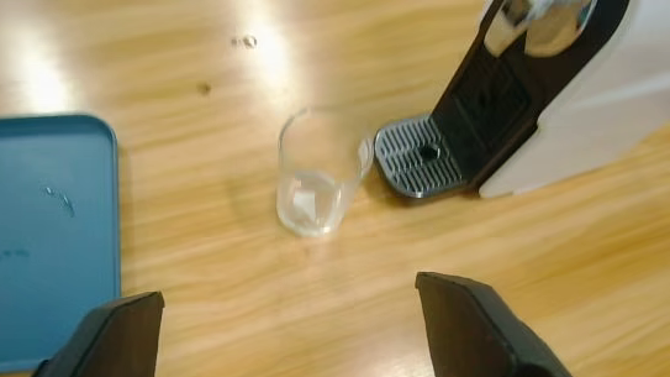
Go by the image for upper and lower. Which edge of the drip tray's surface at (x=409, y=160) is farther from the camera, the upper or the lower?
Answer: The upper edge
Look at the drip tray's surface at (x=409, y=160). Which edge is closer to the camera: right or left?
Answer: The left edge
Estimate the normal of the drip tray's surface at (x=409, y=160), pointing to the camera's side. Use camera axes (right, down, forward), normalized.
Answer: x=0.21, y=-0.53, z=-0.82
